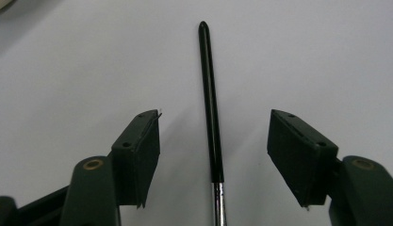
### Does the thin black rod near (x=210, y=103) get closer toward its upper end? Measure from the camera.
no

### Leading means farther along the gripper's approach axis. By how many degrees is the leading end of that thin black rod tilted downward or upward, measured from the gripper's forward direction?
up by 63°

